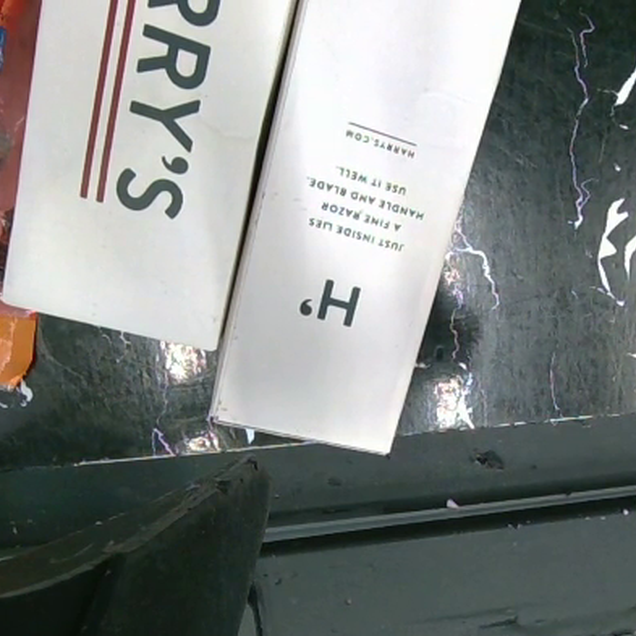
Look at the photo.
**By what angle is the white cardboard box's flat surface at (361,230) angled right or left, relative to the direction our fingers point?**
15° right.

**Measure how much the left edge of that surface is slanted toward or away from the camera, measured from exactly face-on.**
4° toward.

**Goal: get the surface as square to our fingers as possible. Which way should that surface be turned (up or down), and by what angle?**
Turn it 32° down.

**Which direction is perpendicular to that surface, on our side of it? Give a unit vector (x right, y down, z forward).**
[0.00, 0.18, -0.98]

